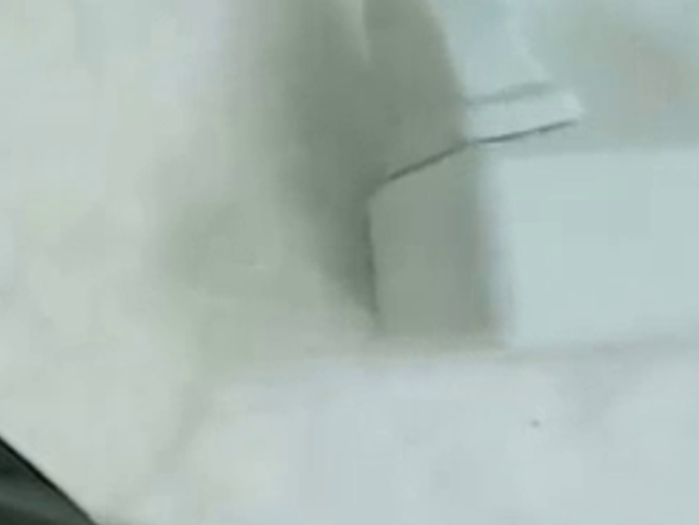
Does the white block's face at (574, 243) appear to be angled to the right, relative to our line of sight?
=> Yes.
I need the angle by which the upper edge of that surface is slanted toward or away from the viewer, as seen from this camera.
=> Away from the viewer by 1 degree.
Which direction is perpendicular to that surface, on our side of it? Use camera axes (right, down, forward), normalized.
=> [0.42, 0.00, -0.91]
